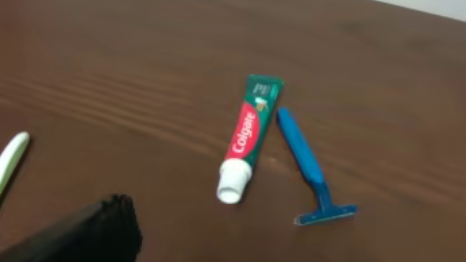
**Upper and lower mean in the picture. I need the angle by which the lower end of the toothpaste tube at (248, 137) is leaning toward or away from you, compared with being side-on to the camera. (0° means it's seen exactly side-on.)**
50° toward me

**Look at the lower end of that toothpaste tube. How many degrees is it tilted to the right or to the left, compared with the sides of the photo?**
18° to the left

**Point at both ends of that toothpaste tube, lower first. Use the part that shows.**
(227, 203) and (268, 75)

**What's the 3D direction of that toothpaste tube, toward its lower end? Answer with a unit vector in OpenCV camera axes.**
(-0.22, 0.63, -0.75)

